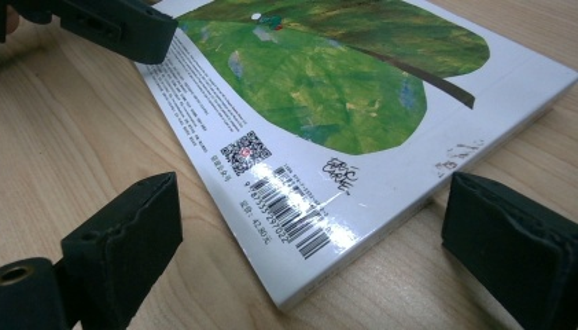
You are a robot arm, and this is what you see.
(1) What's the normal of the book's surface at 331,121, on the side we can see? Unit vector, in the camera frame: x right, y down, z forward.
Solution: x=-0.17, y=-0.50, z=-0.85
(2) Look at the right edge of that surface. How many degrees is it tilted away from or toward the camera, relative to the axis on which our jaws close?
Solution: 11 degrees toward
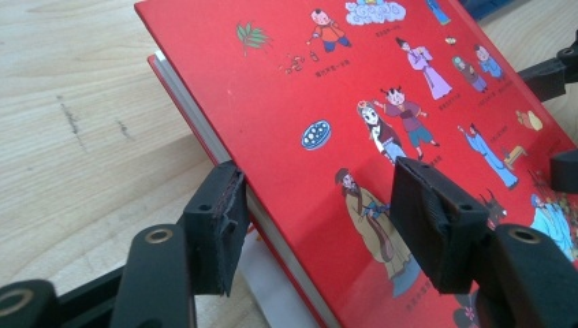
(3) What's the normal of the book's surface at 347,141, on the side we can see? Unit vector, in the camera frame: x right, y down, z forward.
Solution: x=0.32, y=-0.29, z=-0.90
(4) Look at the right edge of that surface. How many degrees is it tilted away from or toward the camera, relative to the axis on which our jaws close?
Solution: 18 degrees away
